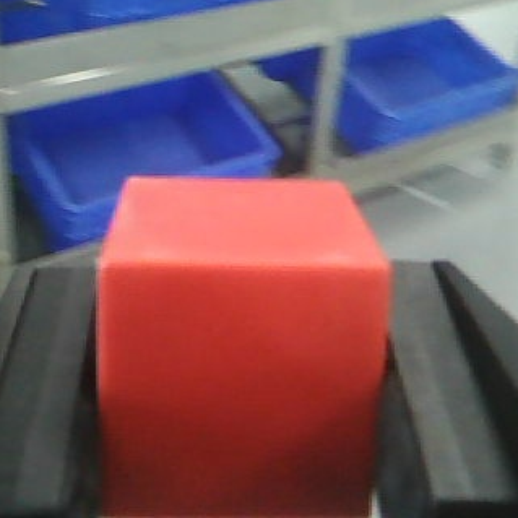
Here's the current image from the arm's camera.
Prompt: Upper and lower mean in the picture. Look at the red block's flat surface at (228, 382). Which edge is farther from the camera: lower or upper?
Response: lower

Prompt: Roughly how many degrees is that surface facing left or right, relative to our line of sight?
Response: 6 degrees right

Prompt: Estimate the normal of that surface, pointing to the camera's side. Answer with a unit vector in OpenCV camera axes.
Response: [0.11, 0.50, -0.86]

